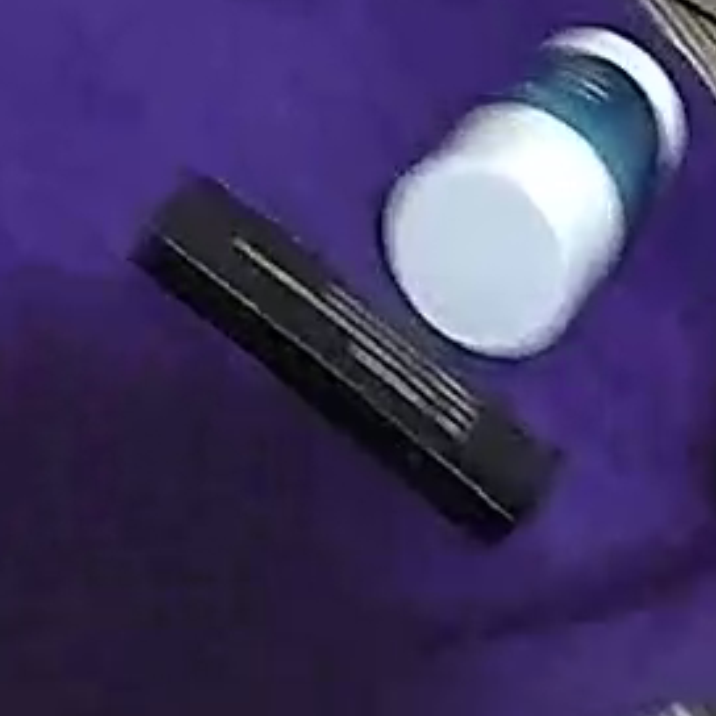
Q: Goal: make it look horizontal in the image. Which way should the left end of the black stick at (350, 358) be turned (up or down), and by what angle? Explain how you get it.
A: Ends: left (162, 206); right (532, 515)
Result: Turn it 40° down
